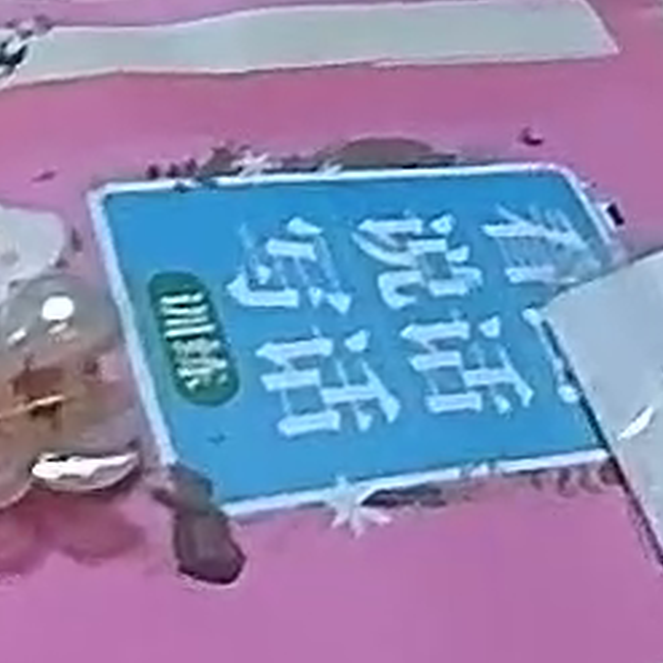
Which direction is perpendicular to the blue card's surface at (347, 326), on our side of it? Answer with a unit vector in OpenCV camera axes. x=0.26, y=-0.61, z=-0.75
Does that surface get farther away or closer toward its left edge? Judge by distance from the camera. Closer
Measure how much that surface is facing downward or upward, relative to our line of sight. 40 degrees up
